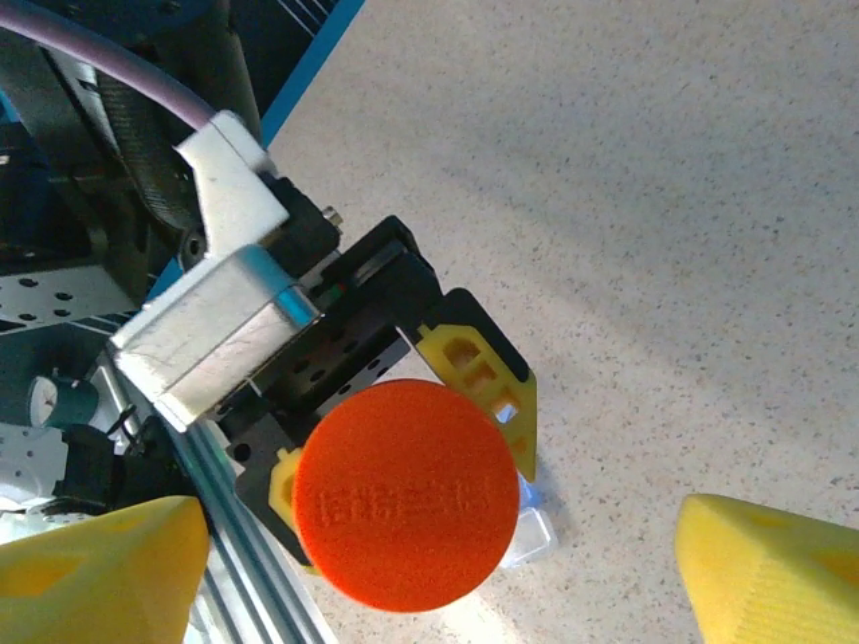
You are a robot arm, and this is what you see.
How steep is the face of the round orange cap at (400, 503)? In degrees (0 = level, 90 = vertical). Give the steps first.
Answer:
Normal (right, down, forward): [0.02, -0.15, -0.99]
Up: [-0.54, -0.32, -0.78]
Result: 36 degrees.
